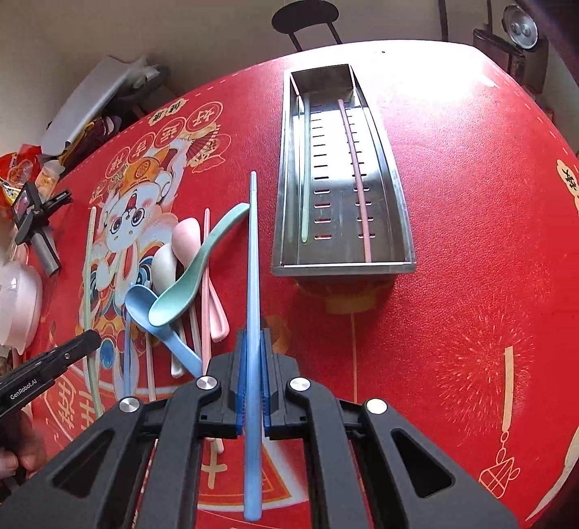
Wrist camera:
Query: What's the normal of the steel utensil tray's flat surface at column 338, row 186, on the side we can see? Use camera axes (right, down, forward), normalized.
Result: [-0.25, -0.34, -0.90]
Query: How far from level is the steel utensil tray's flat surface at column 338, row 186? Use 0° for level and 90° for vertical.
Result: 1 degree
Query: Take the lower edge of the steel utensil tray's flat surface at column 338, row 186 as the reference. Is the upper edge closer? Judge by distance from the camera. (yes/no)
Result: no
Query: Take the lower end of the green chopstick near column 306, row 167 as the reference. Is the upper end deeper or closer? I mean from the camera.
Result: deeper
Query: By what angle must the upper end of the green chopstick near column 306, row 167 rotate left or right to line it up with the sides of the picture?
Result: turn it 1 degree left
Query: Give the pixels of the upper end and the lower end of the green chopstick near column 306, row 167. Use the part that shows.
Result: column 306, row 93 and column 303, row 242
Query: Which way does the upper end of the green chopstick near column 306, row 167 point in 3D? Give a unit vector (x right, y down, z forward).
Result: [0.09, -0.94, 0.33]
